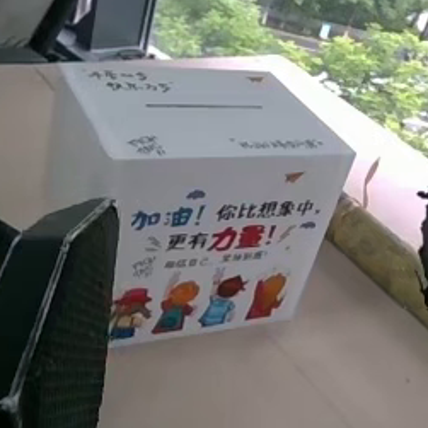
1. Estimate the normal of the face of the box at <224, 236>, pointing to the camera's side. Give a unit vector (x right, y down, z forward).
[0.40, 0.49, -0.78]
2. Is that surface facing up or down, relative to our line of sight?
down
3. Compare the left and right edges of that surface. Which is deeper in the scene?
right
